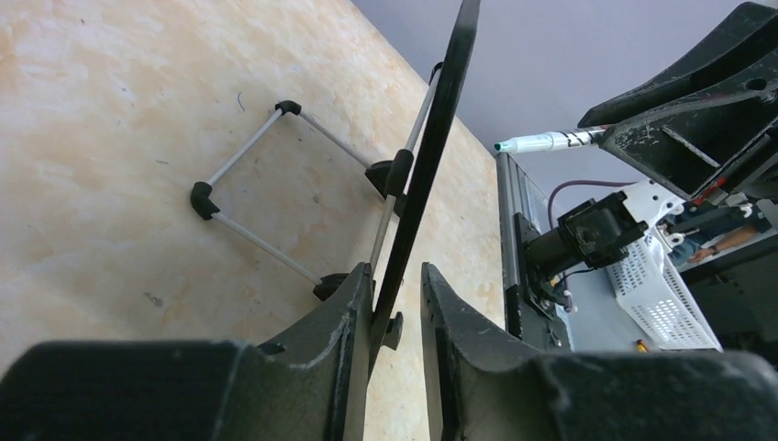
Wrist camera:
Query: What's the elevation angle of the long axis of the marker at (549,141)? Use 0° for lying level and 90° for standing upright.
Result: 40 deg
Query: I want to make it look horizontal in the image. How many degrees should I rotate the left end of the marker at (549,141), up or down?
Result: Turn it up by 7 deg
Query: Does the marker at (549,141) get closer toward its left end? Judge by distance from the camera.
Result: Yes
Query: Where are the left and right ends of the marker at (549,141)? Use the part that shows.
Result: (494,148) and (608,134)
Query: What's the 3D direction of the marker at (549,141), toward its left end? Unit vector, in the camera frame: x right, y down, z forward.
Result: x=-0.97, y=0.16, z=-0.19
